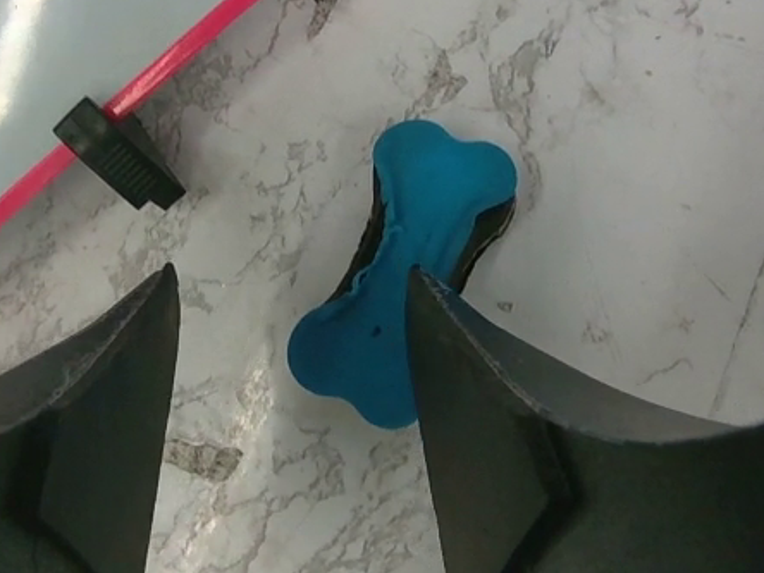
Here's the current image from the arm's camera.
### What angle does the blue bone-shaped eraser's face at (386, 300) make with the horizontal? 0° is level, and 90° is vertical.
9°

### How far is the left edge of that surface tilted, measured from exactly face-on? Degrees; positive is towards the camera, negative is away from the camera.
-3

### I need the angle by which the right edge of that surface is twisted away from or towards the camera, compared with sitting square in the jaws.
towards by 11°

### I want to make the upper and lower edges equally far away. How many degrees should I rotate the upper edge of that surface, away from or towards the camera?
turn it away from the camera by 3°

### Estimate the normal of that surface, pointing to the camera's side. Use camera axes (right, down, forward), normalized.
(-0.06, 0.04, -1.00)

